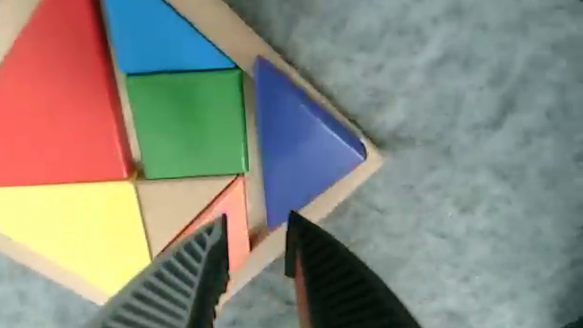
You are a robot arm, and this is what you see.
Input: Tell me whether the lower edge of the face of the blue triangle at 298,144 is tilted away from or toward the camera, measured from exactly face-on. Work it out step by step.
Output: Normal (right, down, forward): x=0.02, y=0.50, z=-0.87
Result: away
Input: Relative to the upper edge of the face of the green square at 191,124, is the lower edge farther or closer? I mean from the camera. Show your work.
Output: Normal (right, down, forward): x=0.05, y=0.47, z=-0.88
Result: farther
